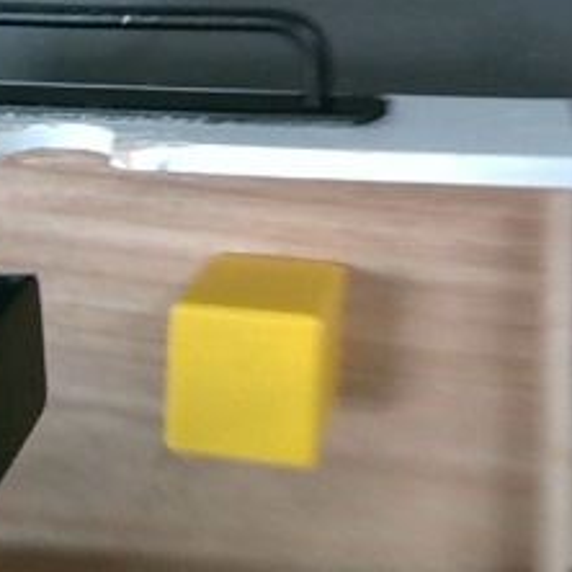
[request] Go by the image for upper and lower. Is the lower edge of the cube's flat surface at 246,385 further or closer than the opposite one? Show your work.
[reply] Normal (right, down, forward): [-0.22, 0.36, -0.91]
Result: further
